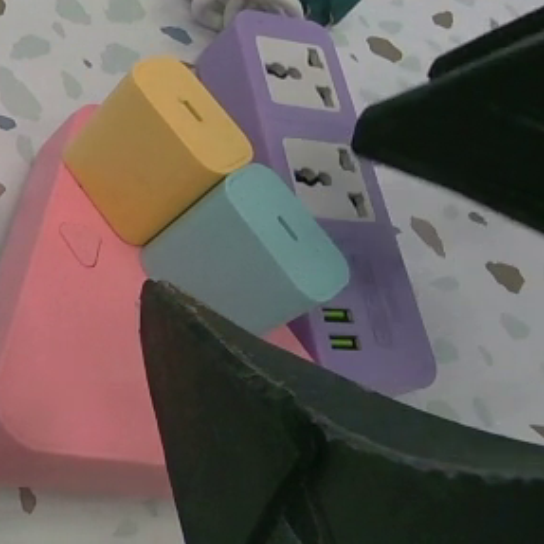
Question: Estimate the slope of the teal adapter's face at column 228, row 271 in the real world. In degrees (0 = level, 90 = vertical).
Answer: 76 degrees.

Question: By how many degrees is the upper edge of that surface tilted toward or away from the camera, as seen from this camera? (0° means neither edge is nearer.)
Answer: Toward by 25 degrees.

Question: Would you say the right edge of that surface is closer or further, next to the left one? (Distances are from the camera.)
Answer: Closer.

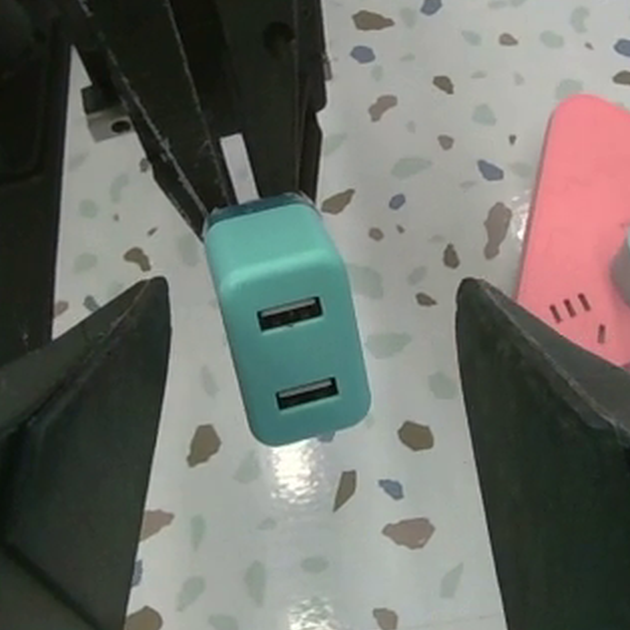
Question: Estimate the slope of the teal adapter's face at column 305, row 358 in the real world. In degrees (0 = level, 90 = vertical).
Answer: 50 degrees.

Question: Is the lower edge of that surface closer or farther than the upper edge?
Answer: Farther.

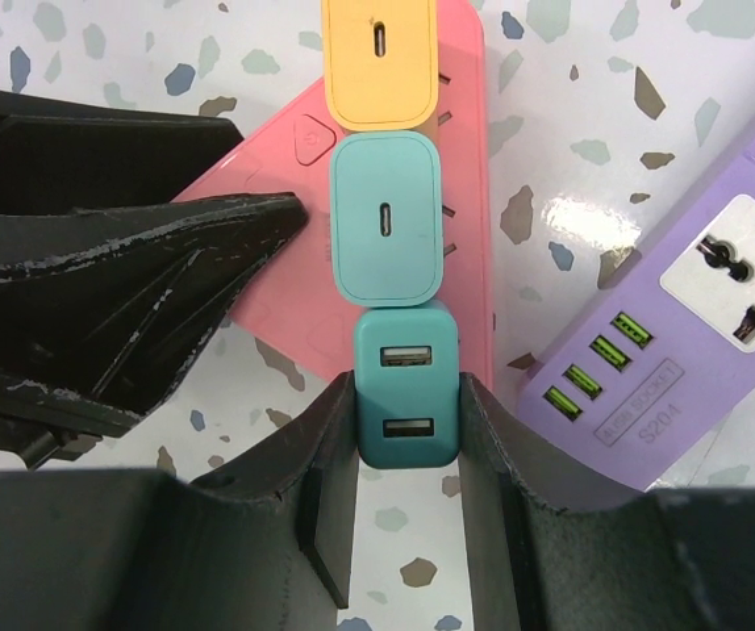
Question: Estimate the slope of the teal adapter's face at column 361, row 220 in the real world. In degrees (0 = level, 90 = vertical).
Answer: 10 degrees.

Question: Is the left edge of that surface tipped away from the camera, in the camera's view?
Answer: Yes.

